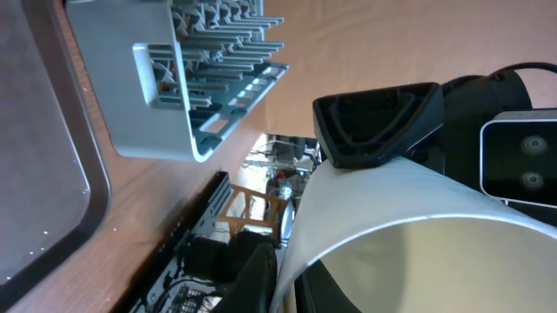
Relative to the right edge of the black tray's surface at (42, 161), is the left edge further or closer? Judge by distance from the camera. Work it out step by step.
Normal (right, down, forward): x=0.97, y=0.14, z=-0.22
Result: closer
